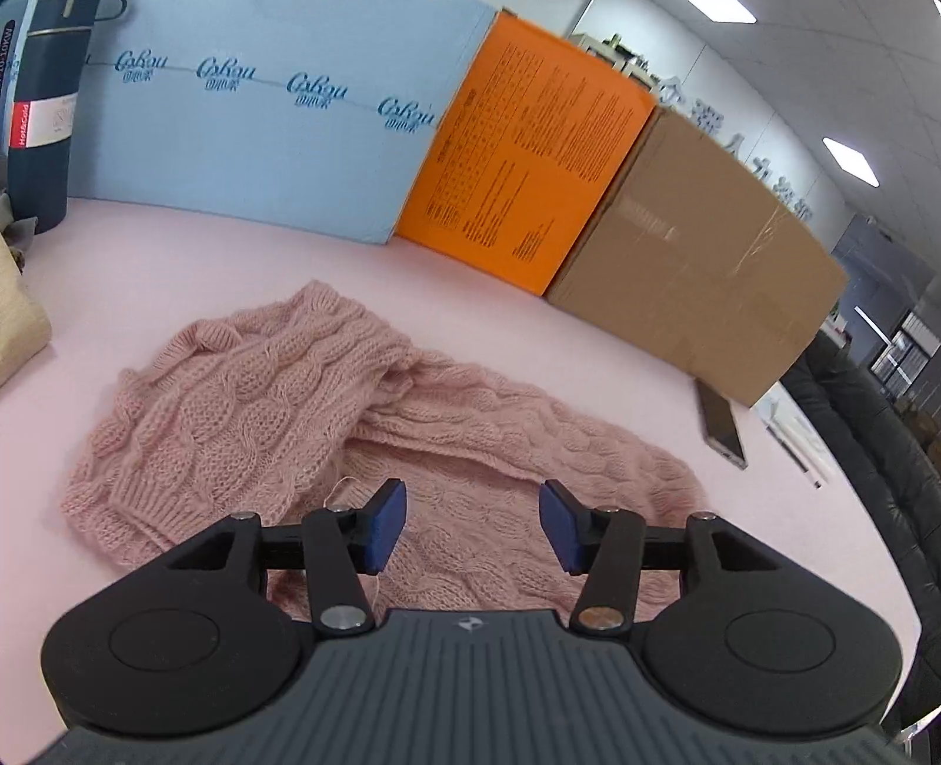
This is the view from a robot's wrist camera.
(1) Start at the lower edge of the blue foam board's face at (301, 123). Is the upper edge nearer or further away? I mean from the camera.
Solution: Nearer.
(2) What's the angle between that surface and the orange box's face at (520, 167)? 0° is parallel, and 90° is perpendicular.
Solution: 22 degrees.
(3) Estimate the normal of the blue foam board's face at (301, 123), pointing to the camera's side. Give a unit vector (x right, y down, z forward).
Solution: x=0.30, y=0.69, z=-0.66
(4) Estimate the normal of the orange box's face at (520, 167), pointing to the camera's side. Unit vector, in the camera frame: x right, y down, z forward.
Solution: x=-0.03, y=0.58, z=-0.81
